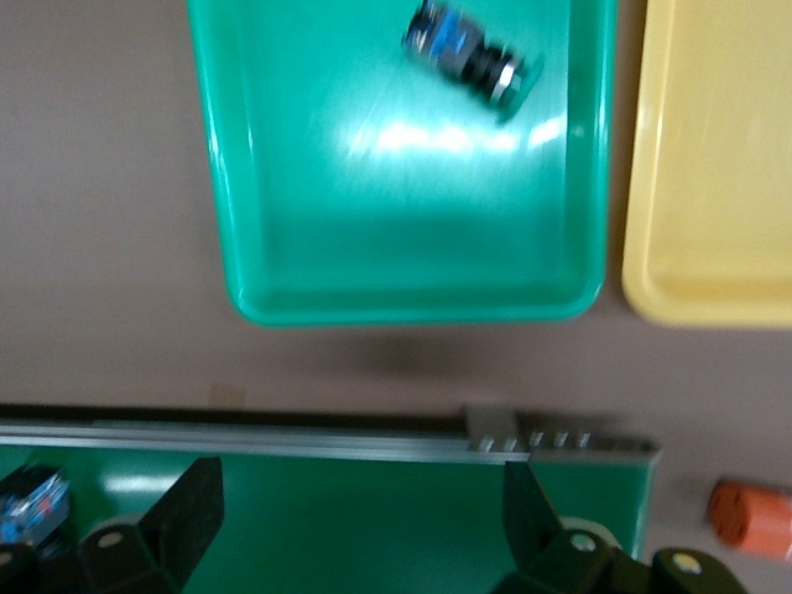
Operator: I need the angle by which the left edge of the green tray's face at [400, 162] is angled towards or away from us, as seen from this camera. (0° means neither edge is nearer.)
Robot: Away by 5 degrees.
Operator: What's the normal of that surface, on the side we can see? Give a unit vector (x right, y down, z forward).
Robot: [-0.10, 0.24, -0.97]
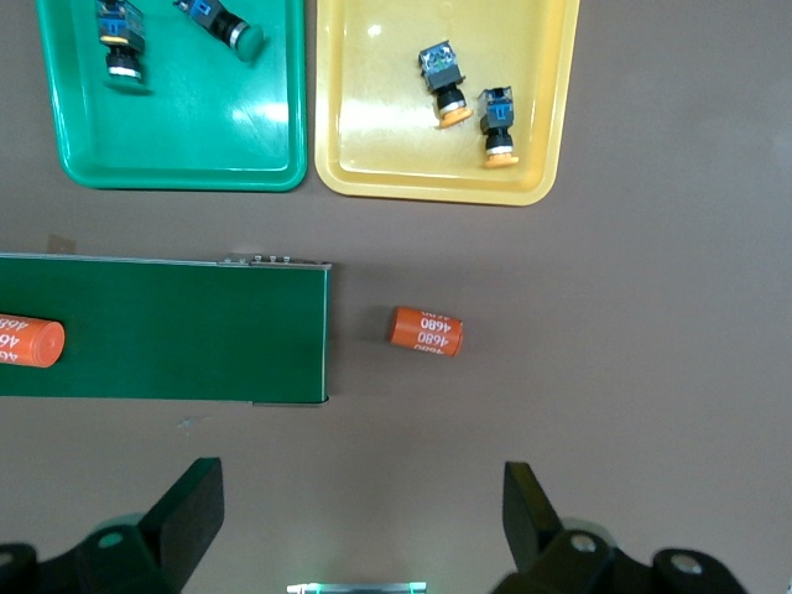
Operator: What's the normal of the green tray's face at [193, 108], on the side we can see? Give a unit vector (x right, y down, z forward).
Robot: [0.07, 0.23, -0.97]
